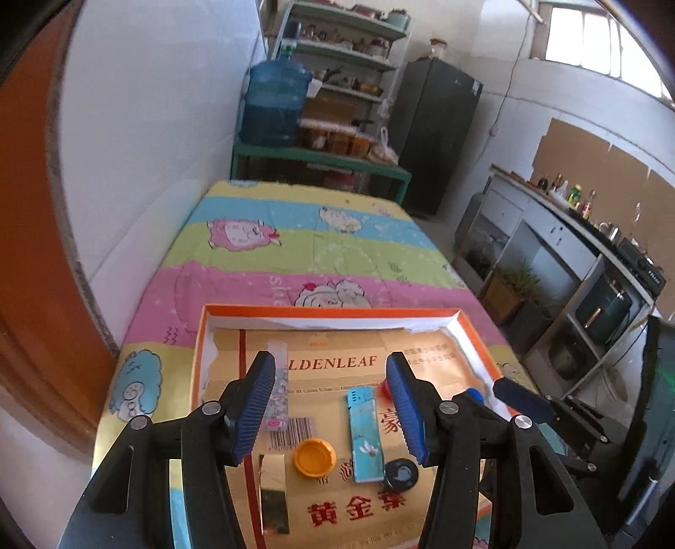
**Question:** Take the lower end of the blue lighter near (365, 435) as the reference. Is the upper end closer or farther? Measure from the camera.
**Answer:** farther

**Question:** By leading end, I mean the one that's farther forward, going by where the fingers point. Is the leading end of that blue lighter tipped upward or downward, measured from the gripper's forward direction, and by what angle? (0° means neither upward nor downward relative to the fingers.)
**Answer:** 28 degrees up

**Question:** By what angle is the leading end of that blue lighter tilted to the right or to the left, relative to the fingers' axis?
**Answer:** 3 degrees left

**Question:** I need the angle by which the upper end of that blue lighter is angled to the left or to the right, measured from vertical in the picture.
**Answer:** 6 degrees left

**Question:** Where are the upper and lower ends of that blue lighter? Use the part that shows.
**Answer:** (359, 386) and (370, 483)

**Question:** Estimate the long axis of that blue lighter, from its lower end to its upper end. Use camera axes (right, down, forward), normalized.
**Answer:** [-0.07, -0.64, 0.77]

